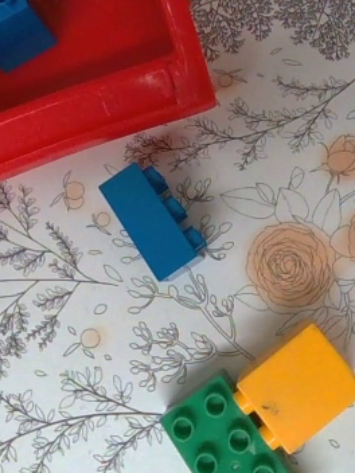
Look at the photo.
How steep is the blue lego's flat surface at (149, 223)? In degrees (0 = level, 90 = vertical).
0°.

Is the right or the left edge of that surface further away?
Left.

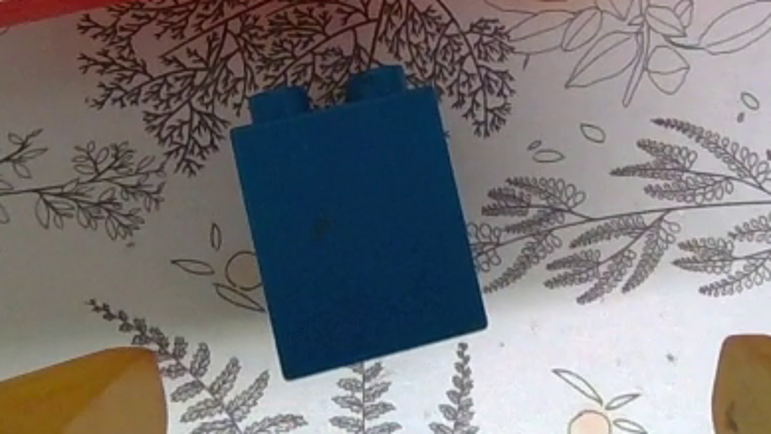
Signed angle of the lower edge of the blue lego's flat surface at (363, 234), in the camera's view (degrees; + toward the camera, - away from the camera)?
-7

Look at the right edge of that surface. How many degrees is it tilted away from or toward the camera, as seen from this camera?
3° away.

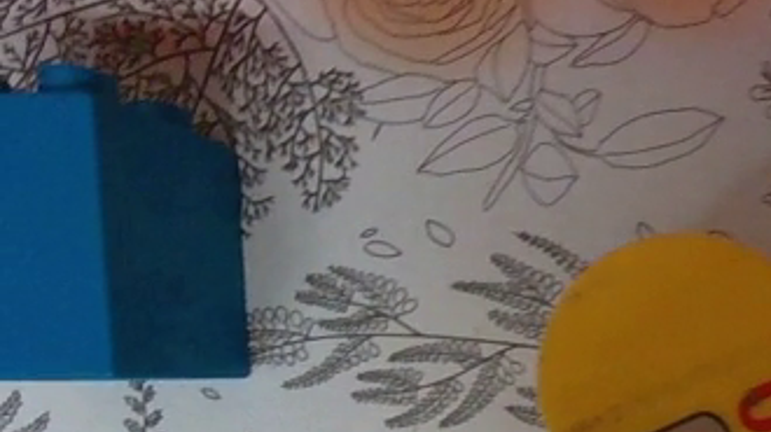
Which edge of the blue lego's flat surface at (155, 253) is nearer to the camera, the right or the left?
Left.

